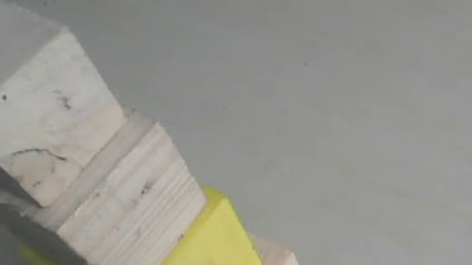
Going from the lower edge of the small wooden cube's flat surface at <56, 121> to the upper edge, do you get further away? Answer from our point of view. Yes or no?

no

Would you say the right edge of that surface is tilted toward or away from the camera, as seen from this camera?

away

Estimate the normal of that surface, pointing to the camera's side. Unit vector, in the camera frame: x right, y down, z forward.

(0.78, 0.31, -0.55)

